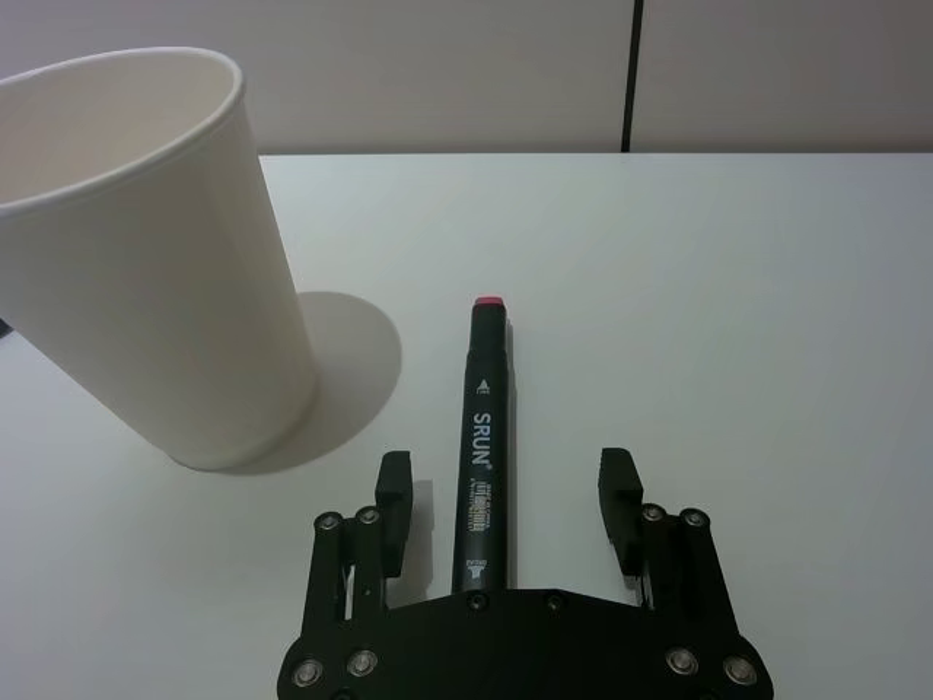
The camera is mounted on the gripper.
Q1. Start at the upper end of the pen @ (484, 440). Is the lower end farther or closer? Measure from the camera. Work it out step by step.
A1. Ends: lower (481, 594); upper (487, 296)
Axis, upper to lower (right, down, forward): (-0.04, 0.72, -0.70)
Result: Closer.

